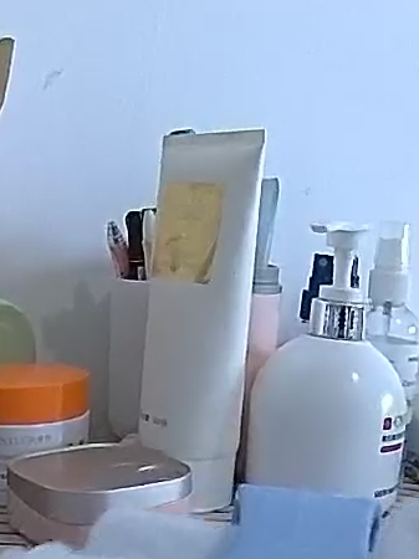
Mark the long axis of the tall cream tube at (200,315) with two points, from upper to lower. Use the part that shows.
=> (214,125) and (188,508)
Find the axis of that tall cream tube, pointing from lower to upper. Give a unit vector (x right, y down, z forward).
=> x=0.06, y=-1.00, z=-0.01
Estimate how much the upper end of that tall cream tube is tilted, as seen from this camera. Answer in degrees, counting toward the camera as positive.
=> 3
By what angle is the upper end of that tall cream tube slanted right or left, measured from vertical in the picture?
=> right by 4°
